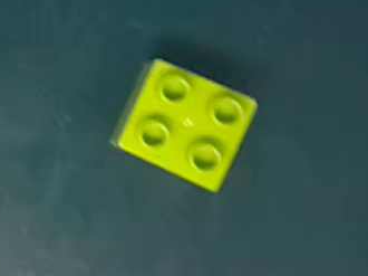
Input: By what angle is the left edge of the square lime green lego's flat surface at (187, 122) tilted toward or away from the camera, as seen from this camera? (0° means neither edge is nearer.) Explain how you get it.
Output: Normal (right, down, forward): x=0.22, y=0.00, z=-0.98
Result: 13° toward the camera
